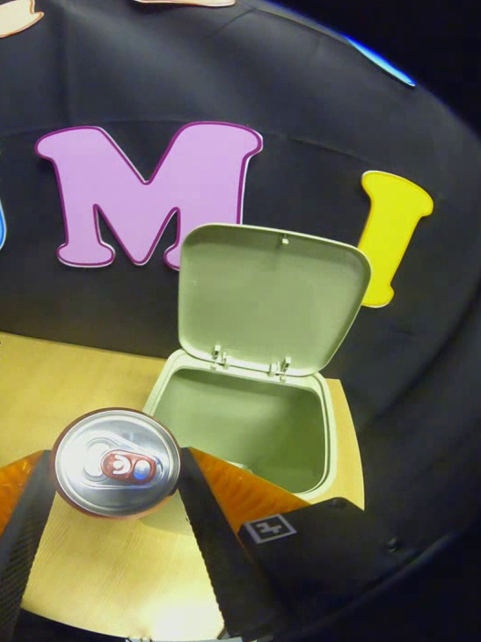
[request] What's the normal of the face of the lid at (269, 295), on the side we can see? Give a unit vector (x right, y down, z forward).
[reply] x=-0.08, y=0.59, z=-0.80
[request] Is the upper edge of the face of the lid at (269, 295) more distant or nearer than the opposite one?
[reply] nearer
